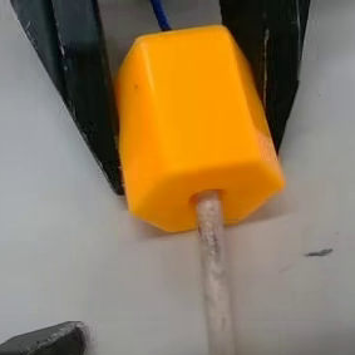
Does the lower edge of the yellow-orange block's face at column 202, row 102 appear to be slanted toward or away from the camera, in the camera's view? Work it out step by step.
Normal (right, down, forward): [0.02, -0.47, -0.89]
Result: toward
